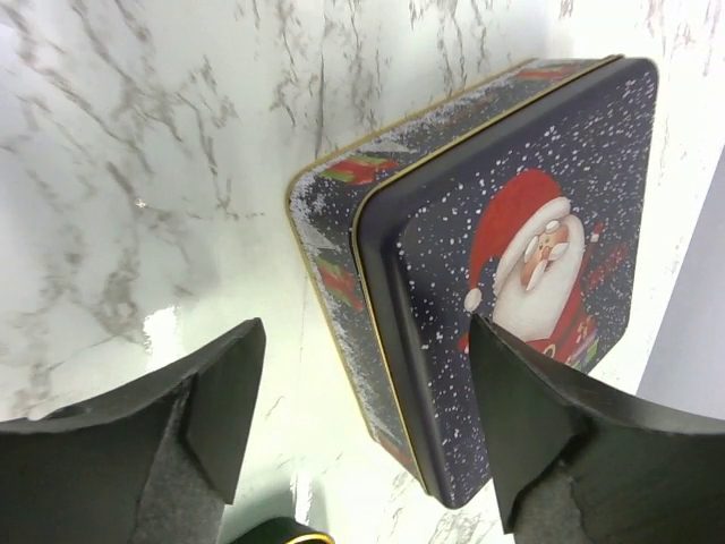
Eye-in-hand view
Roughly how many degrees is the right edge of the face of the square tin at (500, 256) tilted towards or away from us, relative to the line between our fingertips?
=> 37 degrees away
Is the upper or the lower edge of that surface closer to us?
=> upper
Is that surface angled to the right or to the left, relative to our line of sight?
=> right
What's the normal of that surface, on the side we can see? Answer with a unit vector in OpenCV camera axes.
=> [0.59, 0.31, -0.74]
